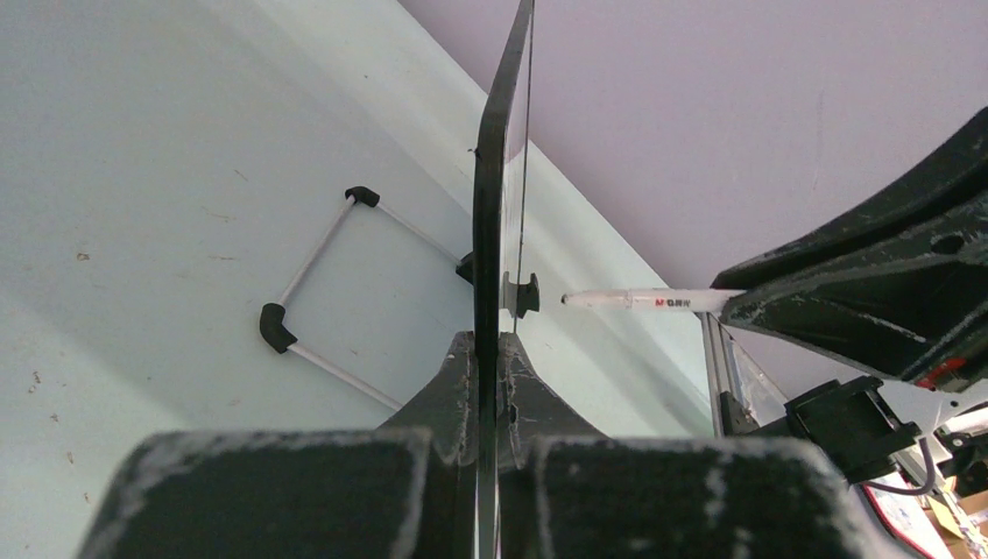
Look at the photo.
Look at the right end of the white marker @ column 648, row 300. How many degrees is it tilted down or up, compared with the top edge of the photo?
1° down
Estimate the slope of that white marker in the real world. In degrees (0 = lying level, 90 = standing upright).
45°
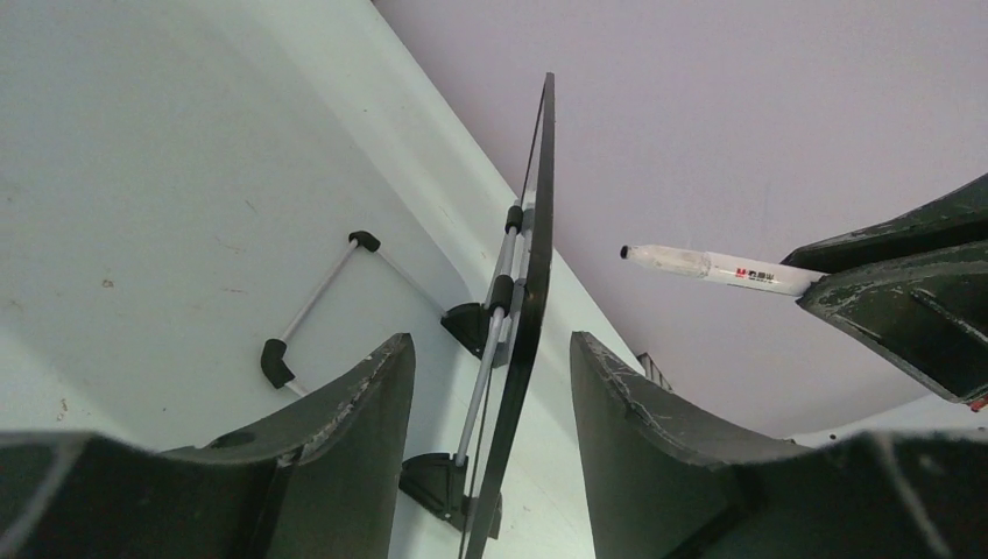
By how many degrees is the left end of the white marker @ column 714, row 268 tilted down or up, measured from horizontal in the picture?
10° up
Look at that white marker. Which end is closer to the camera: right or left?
left
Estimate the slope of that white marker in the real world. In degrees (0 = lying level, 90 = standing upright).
35°
